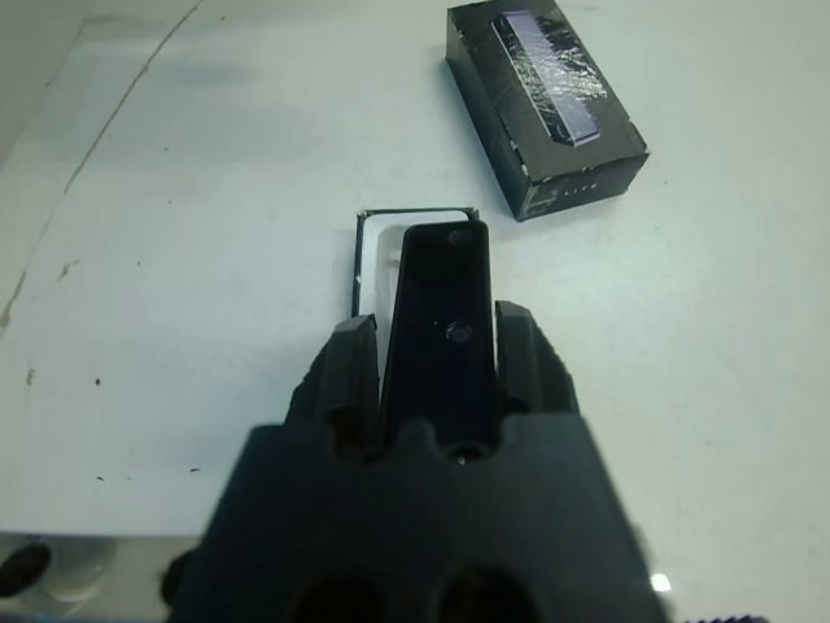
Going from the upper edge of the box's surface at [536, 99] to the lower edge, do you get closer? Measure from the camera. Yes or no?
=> Yes.
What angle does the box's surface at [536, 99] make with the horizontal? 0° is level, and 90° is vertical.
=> 1 deg.
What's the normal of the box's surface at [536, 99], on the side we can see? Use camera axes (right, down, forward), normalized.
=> (-0.07, -0.38, -0.92)
